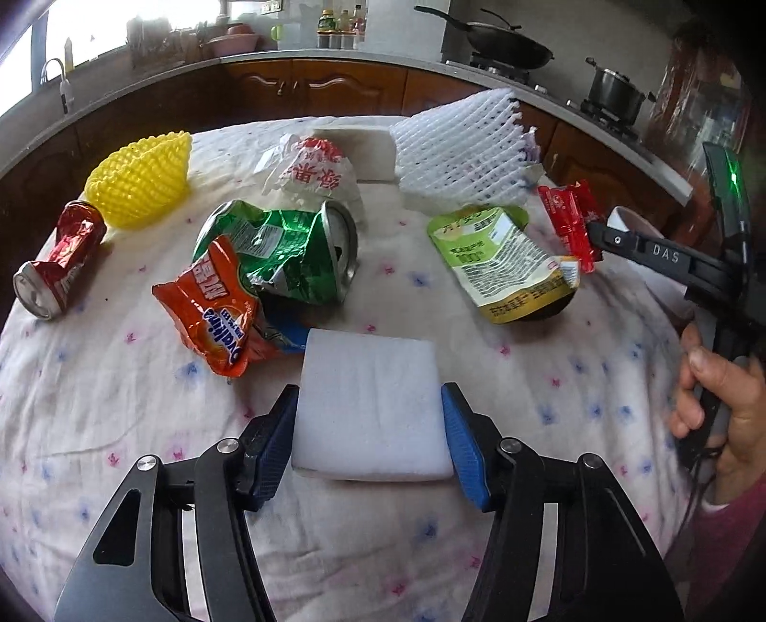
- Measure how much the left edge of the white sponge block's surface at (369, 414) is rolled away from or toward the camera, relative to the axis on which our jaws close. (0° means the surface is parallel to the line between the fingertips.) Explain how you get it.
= Normal (right, down, forward): (0.16, -0.59, -0.79)
Line between the fingertips: (1.00, 0.01, 0.06)
Result: toward by 6 degrees
